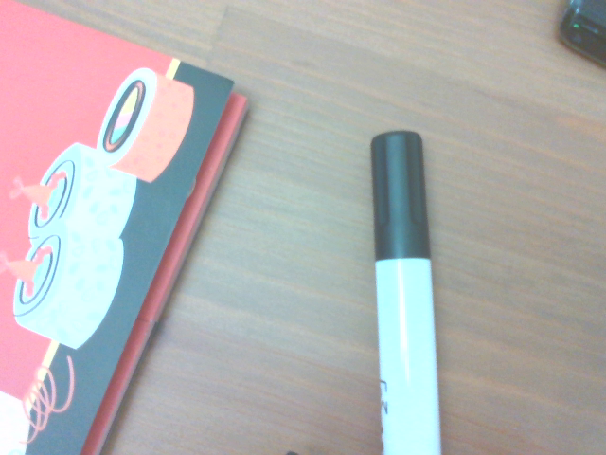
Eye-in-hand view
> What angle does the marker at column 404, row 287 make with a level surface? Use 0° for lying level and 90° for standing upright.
1 degree
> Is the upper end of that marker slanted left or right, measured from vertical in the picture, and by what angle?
left by 4 degrees
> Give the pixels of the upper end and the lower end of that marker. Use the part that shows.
column 394, row 131 and column 416, row 454
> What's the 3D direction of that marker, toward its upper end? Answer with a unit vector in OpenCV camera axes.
x=-0.04, y=-0.99, z=0.12
